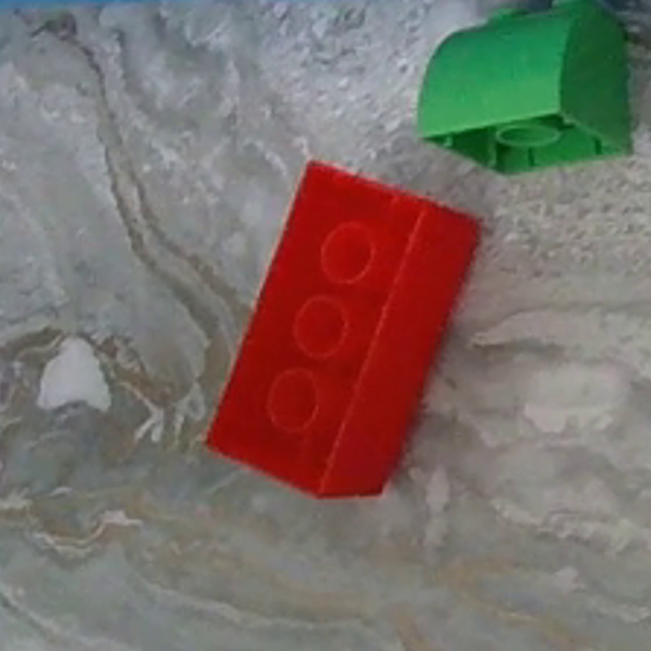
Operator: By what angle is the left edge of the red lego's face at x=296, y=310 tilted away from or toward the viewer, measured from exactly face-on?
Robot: away by 33 deg
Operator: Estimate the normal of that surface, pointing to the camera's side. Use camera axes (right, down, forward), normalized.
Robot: (-0.52, -0.07, -0.85)
